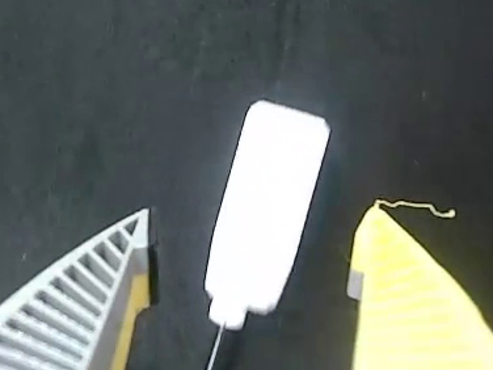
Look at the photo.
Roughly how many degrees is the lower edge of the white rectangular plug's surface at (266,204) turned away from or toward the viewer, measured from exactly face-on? Away from the viewer by 8 deg
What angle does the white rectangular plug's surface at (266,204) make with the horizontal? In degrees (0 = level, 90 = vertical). 7 deg
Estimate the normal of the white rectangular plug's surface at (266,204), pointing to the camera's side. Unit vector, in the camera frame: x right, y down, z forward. [-0.01, 0.11, -0.99]
